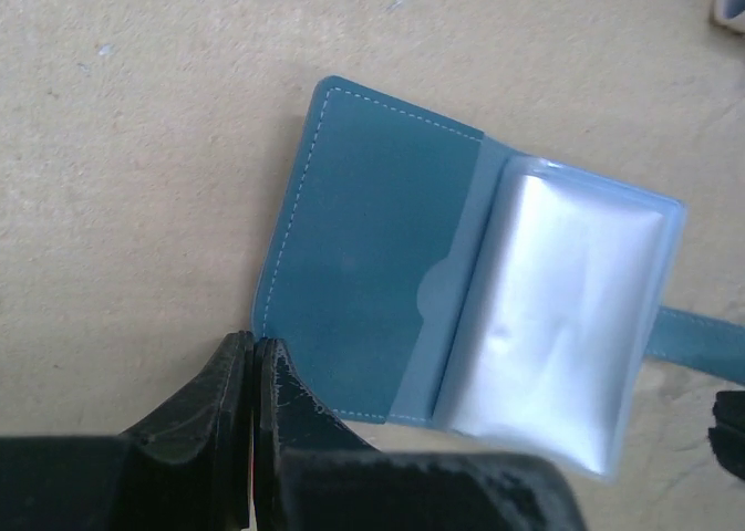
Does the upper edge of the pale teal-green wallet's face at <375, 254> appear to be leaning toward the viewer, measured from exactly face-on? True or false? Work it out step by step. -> Normal (right, down, forward): [0.37, 0.19, -0.91]
Result: True
